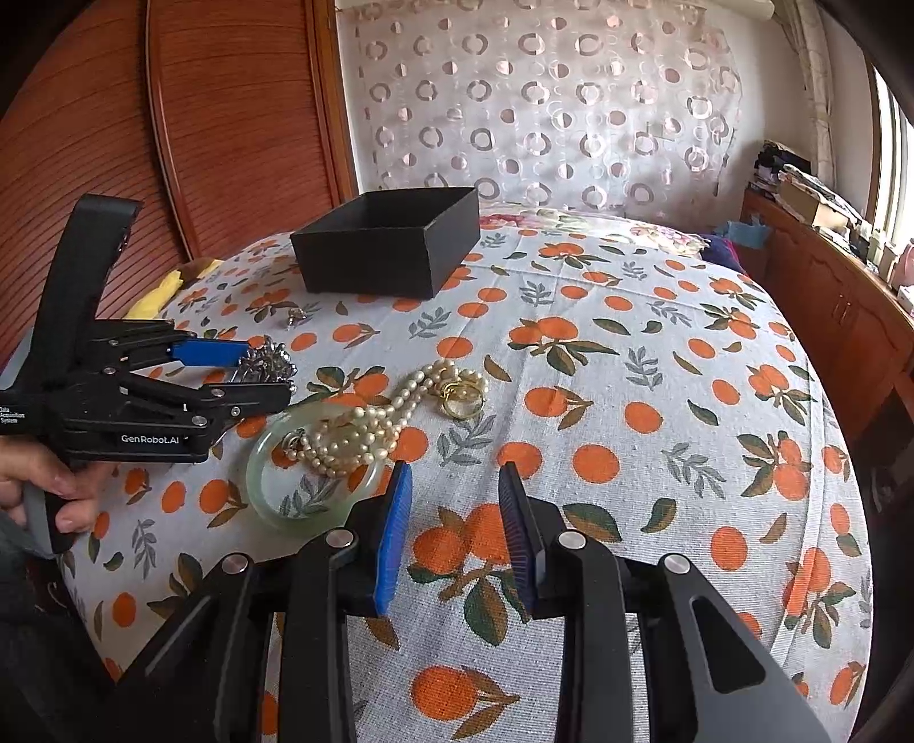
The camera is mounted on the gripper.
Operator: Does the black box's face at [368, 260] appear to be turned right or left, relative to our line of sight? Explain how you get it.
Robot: Normal (right, down, forward): x=-0.32, y=0.66, z=-0.68
Result: left
